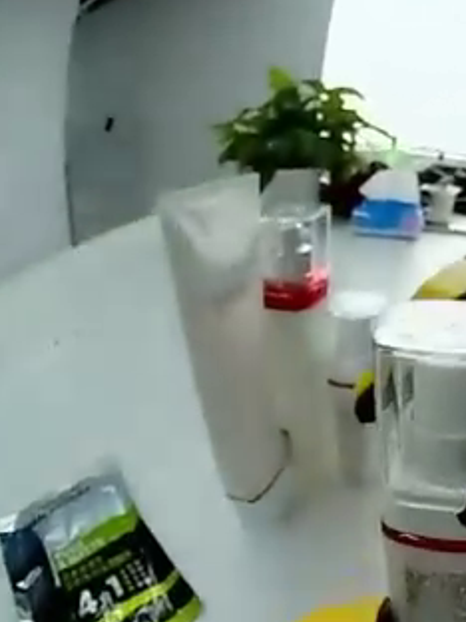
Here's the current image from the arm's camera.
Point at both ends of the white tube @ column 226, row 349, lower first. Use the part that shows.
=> column 263, row 515 and column 210, row 181
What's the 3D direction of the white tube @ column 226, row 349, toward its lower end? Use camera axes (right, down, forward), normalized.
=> x=0.14, y=0.92, z=0.36
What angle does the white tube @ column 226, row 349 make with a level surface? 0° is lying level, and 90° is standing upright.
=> 88°
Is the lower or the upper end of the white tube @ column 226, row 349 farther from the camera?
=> lower
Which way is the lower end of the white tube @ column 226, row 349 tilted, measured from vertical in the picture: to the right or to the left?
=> right
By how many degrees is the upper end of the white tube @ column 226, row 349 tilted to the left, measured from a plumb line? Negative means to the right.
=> 1
